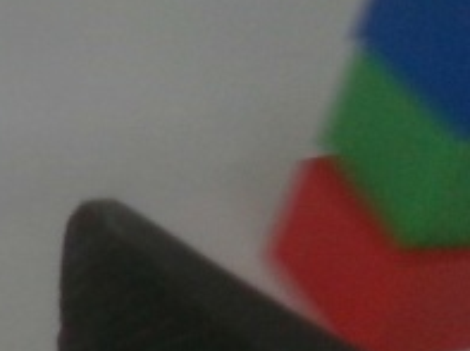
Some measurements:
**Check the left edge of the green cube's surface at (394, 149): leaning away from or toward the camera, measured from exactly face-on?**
away

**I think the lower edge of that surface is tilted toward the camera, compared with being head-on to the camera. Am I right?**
nope

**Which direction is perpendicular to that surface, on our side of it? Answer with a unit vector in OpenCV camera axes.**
x=-0.86, y=0.10, z=-0.50

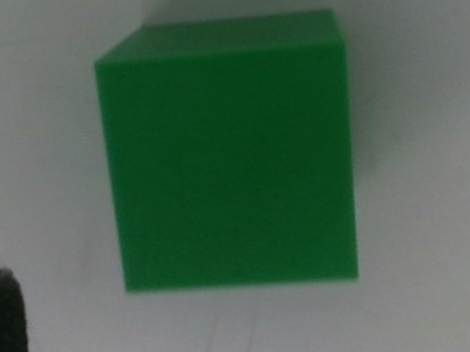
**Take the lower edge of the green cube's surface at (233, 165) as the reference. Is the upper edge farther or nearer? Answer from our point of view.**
nearer

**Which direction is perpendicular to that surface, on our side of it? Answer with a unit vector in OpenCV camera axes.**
x=-0.05, y=0.37, z=-0.93

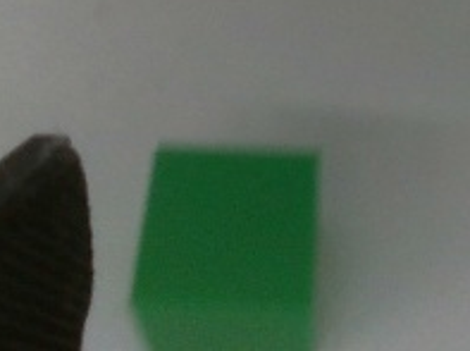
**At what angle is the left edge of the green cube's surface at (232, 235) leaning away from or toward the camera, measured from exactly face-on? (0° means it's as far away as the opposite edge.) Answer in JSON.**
{"direction": "away", "degrees": 1}

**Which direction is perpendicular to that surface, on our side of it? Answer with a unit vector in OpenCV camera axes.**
x=-0.01, y=-0.44, z=-0.90

